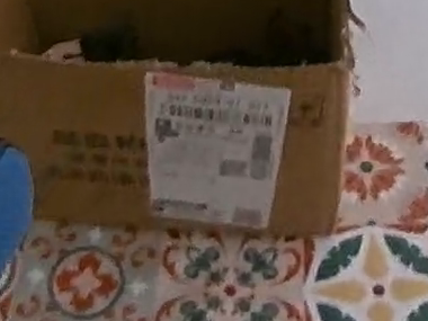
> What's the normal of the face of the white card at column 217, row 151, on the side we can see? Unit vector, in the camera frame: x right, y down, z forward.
[-0.11, 0.78, -0.62]
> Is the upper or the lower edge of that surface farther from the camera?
the lower edge
